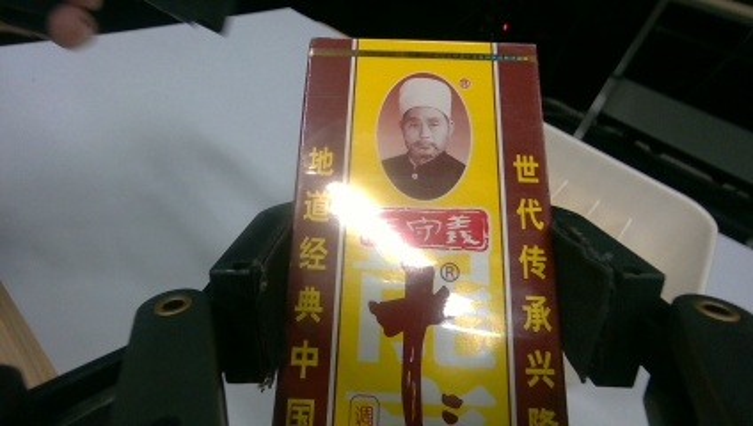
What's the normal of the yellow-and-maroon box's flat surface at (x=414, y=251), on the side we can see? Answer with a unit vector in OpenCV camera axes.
[0.00, -0.28, -0.96]

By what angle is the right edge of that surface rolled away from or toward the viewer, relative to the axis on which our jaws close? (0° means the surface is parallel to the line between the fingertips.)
toward by 1°

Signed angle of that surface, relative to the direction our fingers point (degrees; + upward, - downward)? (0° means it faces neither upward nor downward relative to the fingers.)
34

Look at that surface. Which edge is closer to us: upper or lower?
lower

